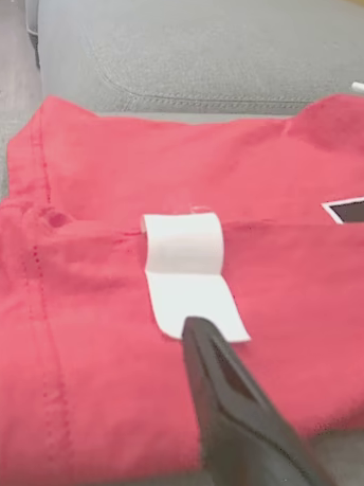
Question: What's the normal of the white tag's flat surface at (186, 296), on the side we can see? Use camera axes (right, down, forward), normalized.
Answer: (0.19, -0.82, -0.53)

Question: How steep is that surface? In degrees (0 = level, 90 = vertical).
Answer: 3 deg

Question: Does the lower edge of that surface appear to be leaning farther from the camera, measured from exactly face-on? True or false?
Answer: false

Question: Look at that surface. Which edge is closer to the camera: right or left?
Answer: left

